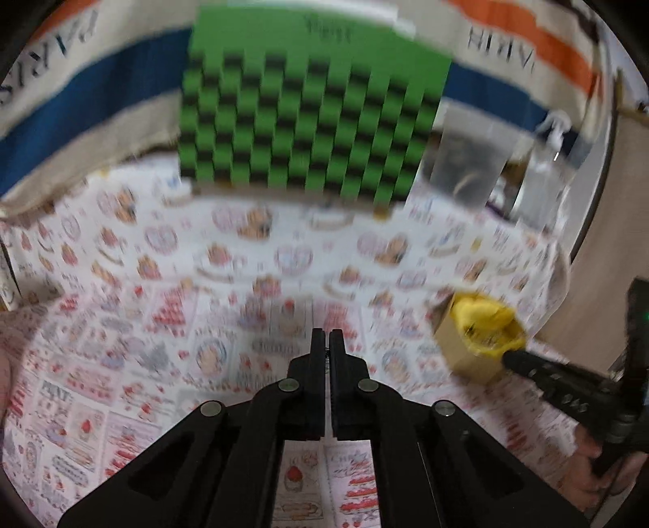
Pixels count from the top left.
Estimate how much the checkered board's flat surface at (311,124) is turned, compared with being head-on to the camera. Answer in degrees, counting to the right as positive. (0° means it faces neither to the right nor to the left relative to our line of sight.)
4
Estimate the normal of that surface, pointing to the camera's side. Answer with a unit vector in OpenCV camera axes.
x=0.11, y=0.63, z=-0.77
